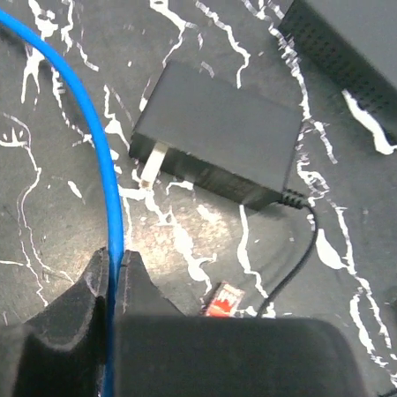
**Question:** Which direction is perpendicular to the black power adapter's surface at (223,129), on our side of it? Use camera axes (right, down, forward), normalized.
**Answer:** (0.22, -0.29, -0.93)

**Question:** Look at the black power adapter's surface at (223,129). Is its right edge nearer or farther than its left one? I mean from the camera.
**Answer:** Farther

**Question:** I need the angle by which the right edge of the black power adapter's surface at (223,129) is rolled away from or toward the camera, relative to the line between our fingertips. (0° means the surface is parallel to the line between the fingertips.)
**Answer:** 4° away

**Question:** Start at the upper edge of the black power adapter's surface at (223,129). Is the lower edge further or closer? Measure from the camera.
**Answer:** Closer

